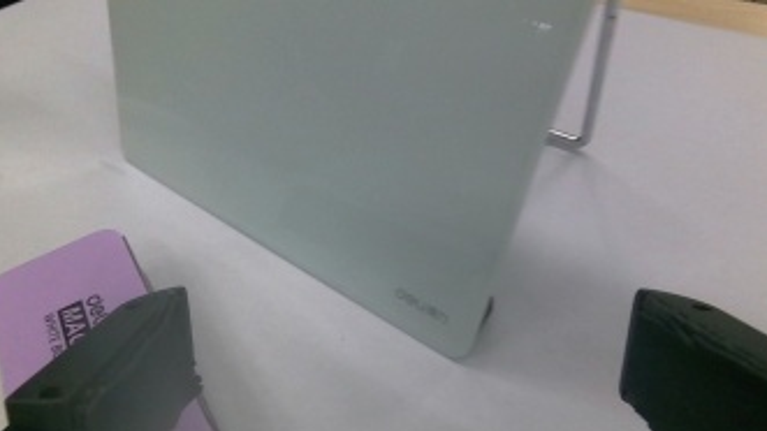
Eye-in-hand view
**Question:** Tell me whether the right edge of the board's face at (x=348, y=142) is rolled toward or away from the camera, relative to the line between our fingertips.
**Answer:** Toward.

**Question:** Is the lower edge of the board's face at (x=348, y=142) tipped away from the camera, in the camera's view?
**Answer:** Yes.

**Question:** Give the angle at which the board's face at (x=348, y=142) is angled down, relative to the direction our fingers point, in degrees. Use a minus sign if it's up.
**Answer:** 10

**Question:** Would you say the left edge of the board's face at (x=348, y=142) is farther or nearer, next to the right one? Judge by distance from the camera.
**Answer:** Farther.

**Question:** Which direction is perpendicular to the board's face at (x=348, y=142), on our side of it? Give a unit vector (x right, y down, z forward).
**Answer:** x=-0.59, y=0.27, z=-0.76

